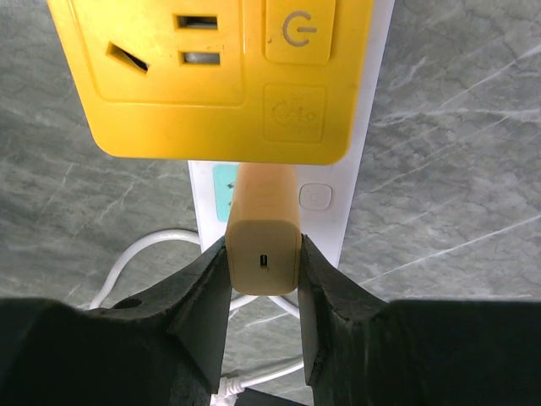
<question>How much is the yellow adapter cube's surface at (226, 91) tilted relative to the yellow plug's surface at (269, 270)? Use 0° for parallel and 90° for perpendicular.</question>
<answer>3°.</answer>
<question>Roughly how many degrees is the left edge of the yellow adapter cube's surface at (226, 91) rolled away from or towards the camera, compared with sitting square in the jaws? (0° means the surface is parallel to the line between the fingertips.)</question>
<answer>1° away from the camera.</answer>
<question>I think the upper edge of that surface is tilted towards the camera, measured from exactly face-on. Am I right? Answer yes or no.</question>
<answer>Yes.</answer>
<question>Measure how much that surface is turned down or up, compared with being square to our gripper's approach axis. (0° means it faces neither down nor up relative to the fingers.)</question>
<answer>13° up.</answer>
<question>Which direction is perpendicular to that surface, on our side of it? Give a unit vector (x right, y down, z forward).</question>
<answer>(-0.04, 0.61, -0.79)</answer>
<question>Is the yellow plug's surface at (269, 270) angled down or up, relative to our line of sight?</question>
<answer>Down.</answer>
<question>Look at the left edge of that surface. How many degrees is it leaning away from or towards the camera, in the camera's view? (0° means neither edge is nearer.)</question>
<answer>0°.</answer>
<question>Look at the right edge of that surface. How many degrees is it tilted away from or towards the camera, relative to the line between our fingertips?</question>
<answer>2° away from the camera.</answer>
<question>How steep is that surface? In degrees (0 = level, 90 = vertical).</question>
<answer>3°.</answer>
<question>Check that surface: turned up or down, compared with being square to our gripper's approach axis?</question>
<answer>Up.</answer>
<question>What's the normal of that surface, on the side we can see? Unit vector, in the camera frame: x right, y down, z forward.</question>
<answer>(0.00, 0.59, -0.81)</answer>
